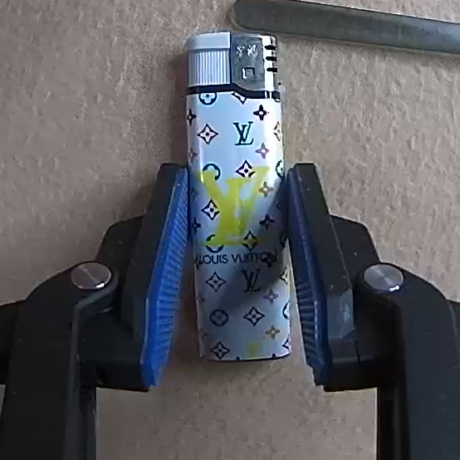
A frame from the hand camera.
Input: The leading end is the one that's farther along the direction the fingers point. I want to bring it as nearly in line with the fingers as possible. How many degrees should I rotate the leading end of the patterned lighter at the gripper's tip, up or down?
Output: Turn it down by 63 degrees
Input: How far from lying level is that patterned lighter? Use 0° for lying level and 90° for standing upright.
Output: 2 degrees
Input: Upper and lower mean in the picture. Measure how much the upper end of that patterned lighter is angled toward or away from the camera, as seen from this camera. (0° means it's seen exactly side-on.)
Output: Toward the camera by 6 degrees
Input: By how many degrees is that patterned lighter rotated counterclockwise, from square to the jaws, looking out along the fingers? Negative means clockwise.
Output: 2
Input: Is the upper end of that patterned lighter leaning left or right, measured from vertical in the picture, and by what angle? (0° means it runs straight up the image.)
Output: Left by 2 degrees
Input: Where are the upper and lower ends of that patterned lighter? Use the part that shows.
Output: 233,32 and 243,360
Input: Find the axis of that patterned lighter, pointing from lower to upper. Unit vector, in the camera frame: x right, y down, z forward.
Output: (-0.03, -0.99, -0.15)
